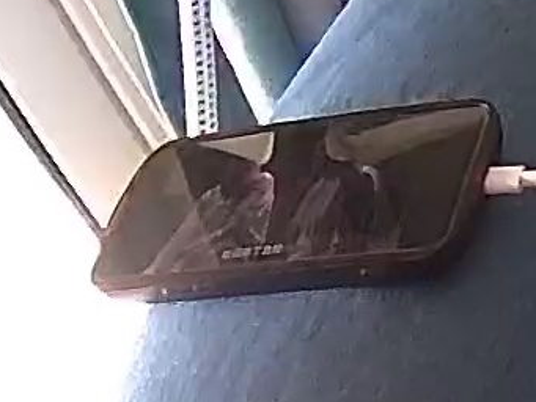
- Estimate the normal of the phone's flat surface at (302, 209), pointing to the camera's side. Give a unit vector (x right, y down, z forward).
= [-0.42, -0.70, -0.58]
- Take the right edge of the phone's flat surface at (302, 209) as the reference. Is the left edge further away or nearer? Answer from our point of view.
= further away
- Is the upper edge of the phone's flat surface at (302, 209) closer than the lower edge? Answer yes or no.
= no
